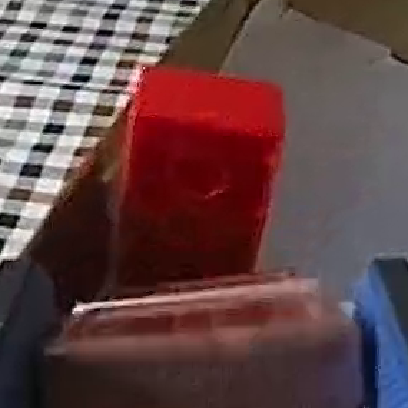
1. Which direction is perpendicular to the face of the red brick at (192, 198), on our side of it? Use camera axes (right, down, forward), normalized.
[-0.03, 0.61, -0.79]
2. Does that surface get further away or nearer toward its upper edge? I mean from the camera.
Nearer.
